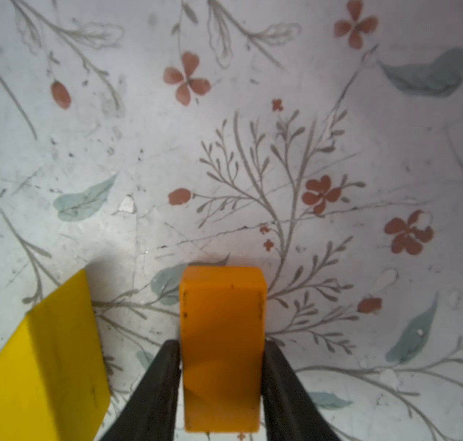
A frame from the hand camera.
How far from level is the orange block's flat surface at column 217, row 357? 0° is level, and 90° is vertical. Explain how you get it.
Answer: Normal (right, down, forward): (0.02, 0.24, -0.97)
Up: (0.03, 0.24, -0.97)
Result: 1 degree.
